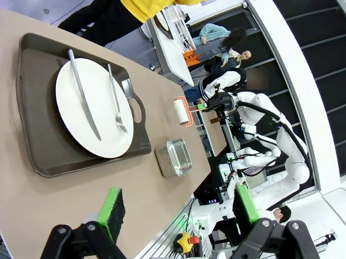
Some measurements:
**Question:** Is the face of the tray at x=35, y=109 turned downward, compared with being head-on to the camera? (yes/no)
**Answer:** No.

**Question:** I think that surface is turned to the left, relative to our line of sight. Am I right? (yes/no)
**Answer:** No.

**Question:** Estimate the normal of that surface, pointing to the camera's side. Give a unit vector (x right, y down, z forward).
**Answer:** [0.85, -0.33, -0.42]

